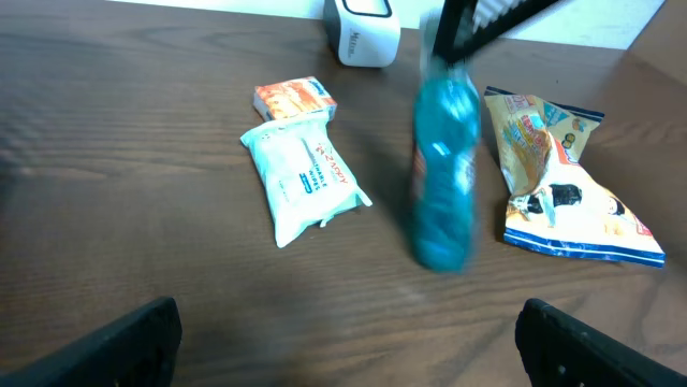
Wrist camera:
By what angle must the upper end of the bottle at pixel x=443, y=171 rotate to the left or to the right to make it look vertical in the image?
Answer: Turn it 3 degrees left.
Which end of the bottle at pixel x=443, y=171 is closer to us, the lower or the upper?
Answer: Upper.
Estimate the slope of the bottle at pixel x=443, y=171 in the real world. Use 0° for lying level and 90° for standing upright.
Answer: 65 degrees.
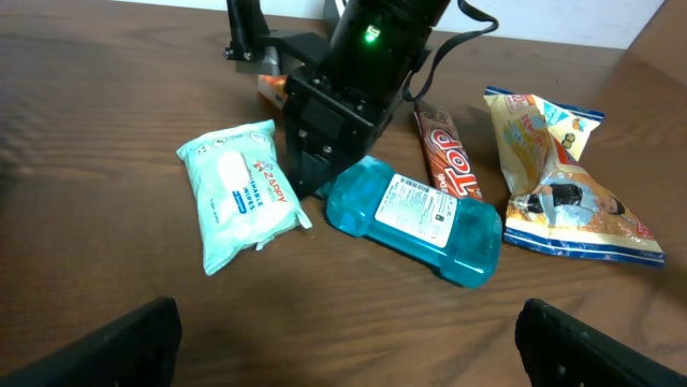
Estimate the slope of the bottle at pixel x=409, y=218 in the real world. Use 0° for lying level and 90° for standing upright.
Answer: 3 degrees.
